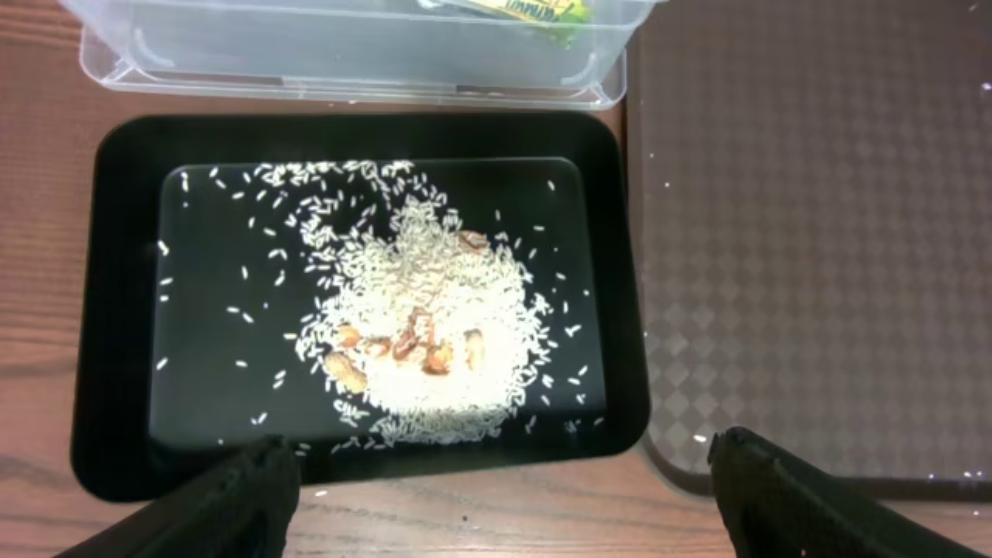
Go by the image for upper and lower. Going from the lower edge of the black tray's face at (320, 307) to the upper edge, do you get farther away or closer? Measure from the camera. Farther away.
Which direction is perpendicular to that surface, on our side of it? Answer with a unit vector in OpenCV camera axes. [0.11, -0.19, -0.97]
